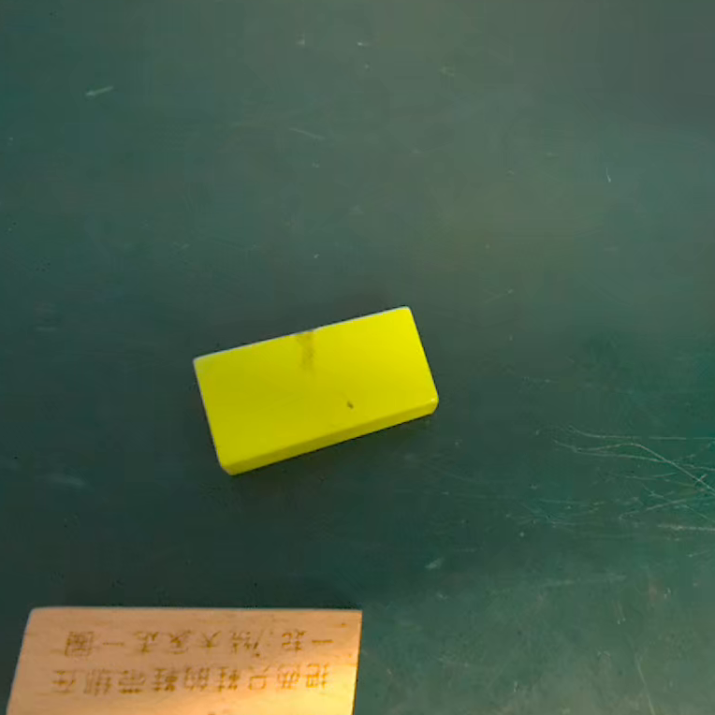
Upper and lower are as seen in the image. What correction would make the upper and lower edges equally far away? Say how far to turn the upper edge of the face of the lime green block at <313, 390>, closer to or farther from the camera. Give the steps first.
Normal (right, down, forward): [-0.02, -0.26, -0.97]
Result: Turn it closer to the camera by 12°
